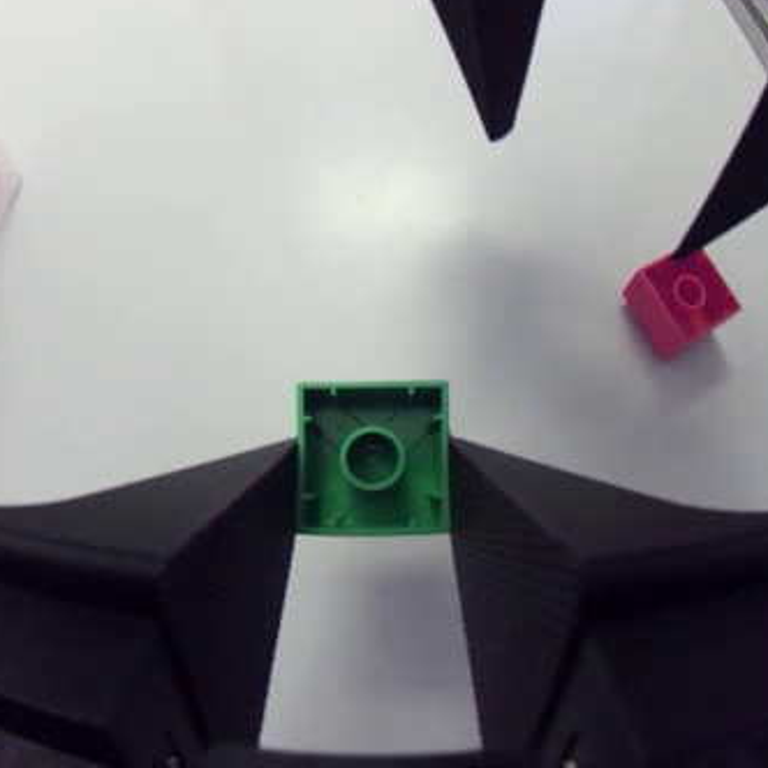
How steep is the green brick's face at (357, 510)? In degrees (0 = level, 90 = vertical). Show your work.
Normal (right, down, forward): [0.01, -0.12, -0.99]
Up: [-0.08, -0.27, -0.96]
Result: 10 degrees

